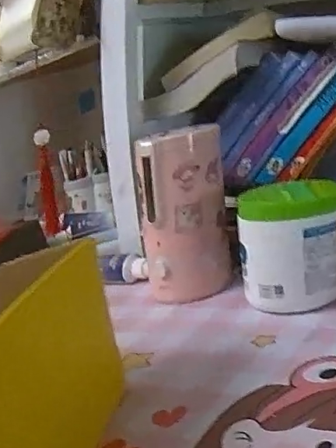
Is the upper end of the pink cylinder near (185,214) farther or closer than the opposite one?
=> closer
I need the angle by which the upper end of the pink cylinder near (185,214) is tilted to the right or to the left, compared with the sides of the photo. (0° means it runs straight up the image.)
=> left by 4 degrees
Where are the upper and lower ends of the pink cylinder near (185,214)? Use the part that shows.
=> (180,127) and (194,301)
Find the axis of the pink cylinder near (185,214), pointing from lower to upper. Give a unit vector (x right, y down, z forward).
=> [-0.15, -0.97, -0.20]
